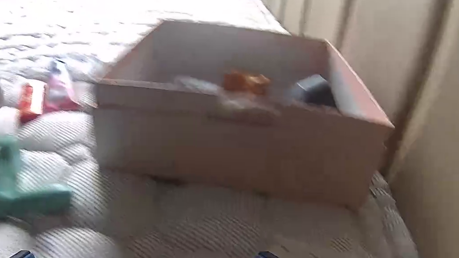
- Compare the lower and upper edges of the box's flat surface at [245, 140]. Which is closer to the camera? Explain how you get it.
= Normal (right, down, forward): x=-0.06, y=0.48, z=-0.87
Result: upper
